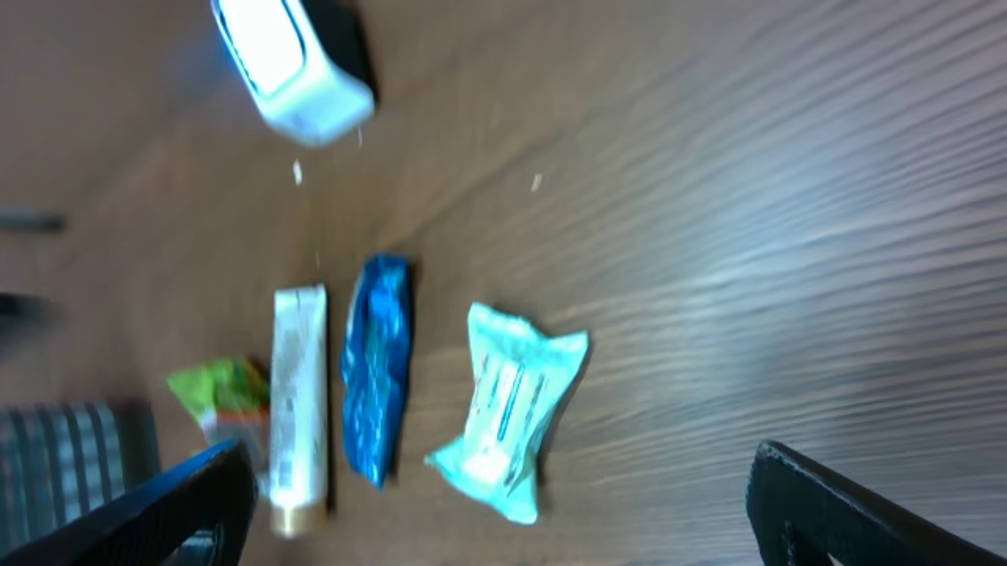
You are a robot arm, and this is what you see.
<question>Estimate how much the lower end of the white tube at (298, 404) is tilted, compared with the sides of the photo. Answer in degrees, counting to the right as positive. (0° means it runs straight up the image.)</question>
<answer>-1</answer>
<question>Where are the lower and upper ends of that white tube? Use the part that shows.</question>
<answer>(296, 536) and (301, 285)</answer>
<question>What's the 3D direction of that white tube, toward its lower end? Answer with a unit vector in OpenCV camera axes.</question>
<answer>x=0.05, y=0.98, z=-0.19</answer>
